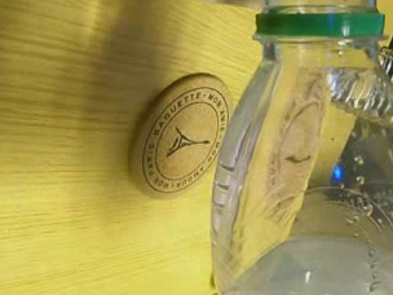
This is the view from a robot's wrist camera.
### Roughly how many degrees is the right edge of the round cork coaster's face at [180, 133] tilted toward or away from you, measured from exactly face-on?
away from me by 44 degrees

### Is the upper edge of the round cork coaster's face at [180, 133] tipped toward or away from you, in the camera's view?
toward me

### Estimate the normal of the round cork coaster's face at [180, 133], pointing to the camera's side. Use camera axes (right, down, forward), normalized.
(0.71, 0.20, -0.67)

